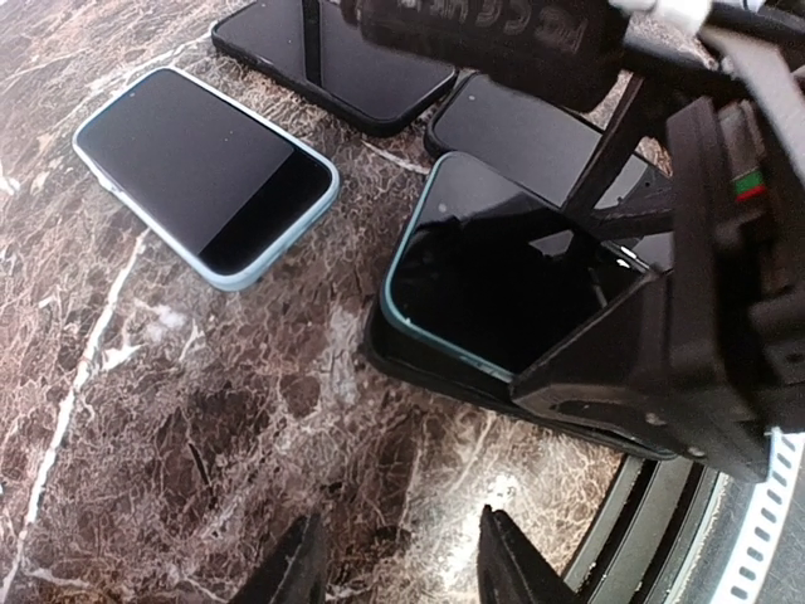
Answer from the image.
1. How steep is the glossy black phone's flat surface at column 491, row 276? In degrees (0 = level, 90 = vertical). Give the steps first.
Normal (right, down, forward): (0.29, -0.32, -0.90)
Up: (0.10, -0.36, -0.93)
Result: 11°
